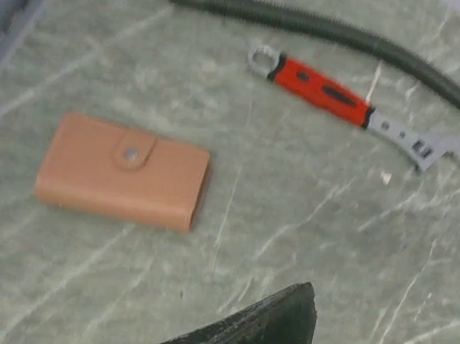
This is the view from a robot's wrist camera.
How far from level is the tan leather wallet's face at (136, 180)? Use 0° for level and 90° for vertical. 2°
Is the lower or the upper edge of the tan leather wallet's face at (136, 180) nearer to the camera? the lower edge
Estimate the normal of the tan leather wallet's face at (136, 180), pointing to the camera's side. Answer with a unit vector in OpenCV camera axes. x=0.04, y=-0.34, z=-0.94
